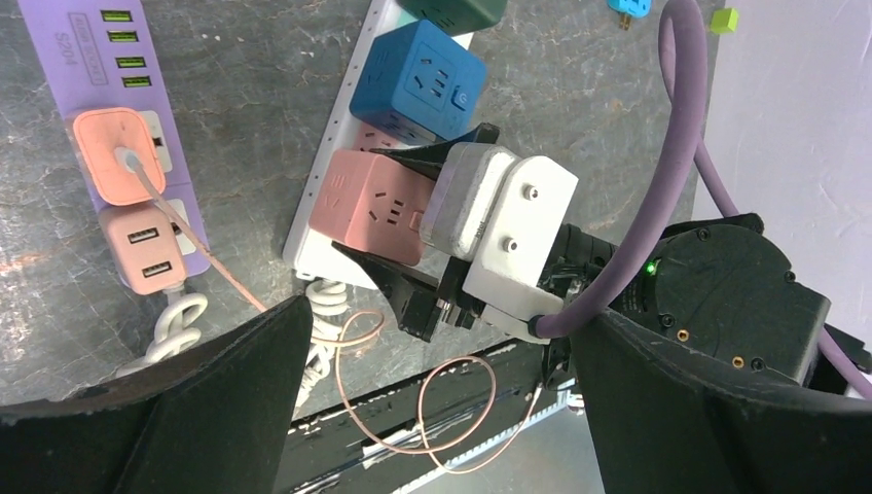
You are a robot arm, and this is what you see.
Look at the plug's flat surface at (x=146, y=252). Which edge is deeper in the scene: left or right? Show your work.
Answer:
Normal (right, down, forward): [0.66, 0.18, -0.73]
Result: the right edge
